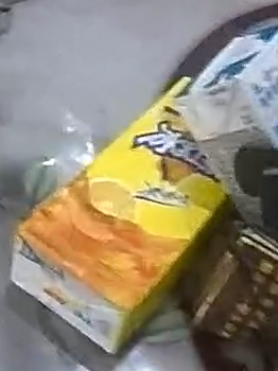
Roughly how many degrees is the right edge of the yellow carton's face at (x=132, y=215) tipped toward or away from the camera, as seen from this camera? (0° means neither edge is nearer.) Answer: Away from the camera by 13 deg
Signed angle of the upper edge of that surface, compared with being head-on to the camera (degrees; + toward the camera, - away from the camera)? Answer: -37
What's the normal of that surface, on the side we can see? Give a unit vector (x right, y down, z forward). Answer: (0.19, -0.63, -0.75)
